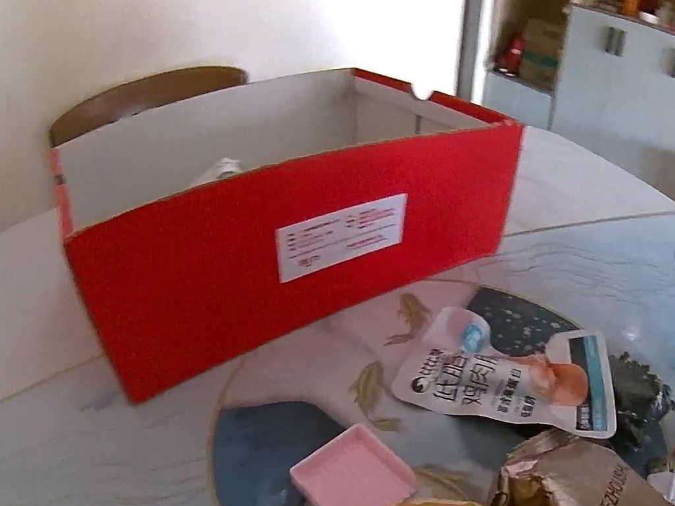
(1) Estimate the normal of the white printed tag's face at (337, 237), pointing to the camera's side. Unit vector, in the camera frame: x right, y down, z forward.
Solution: x=0.52, y=0.49, z=-0.71
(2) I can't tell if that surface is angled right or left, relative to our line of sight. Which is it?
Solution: right
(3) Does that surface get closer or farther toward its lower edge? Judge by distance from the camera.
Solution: farther
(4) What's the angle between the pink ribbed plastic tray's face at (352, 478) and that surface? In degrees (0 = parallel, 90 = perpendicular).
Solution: 88 degrees
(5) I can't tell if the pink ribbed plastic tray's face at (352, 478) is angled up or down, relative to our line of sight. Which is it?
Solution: up
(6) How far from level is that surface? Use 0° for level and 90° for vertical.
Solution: 7 degrees
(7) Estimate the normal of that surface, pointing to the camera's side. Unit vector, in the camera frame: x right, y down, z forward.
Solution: x=0.09, y=-0.83, z=-0.56
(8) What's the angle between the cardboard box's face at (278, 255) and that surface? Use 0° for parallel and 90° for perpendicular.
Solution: 87 degrees
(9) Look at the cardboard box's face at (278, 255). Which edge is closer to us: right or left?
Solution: the left edge
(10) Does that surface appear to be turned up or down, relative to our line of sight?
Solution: down
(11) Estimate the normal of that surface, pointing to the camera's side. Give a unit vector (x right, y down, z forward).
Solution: x=0.51, y=0.48, z=-0.71
